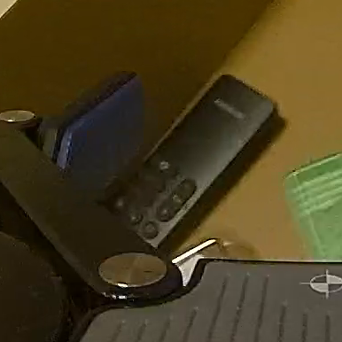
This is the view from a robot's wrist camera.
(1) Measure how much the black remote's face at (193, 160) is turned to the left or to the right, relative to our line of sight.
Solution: 19° to the left.
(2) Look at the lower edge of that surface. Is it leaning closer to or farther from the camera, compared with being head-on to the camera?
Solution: Closer to the camera.
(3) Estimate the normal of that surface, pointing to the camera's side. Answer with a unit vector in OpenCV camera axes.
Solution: (-0.34, -0.35, -0.87)
